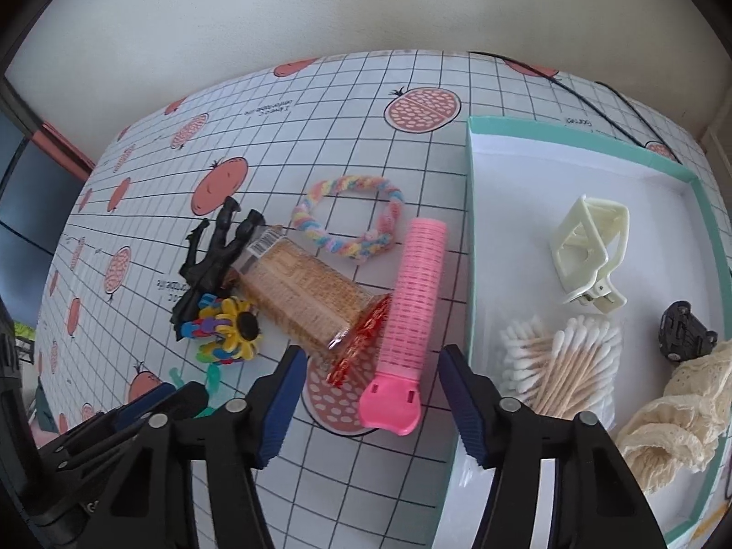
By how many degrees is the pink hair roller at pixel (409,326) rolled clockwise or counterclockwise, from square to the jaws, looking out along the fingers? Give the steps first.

Ends: upper (429,218); lower (384,431)
Axis, lower to upper (right, down, forward): (0.24, -0.92, 0.32)
Fingers: (0.02, -0.25, 0.97)
Result: clockwise by 16°

